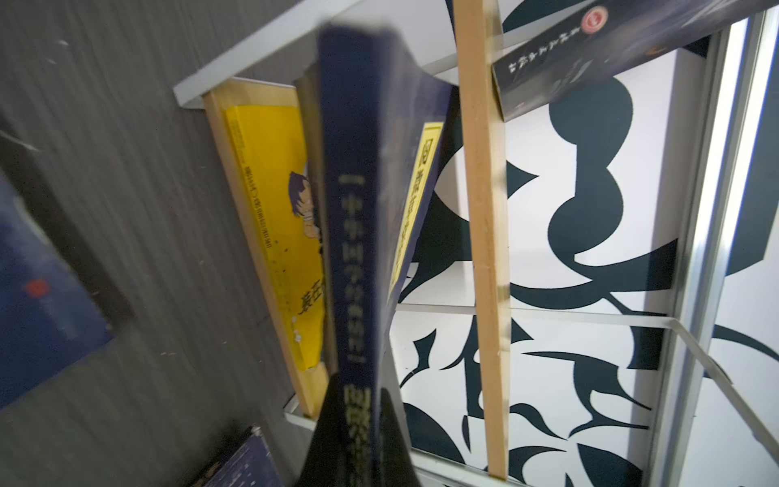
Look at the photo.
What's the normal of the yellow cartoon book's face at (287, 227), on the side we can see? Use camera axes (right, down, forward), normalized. [0.87, 0.01, -0.48]
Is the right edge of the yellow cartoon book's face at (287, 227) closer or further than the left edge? Further
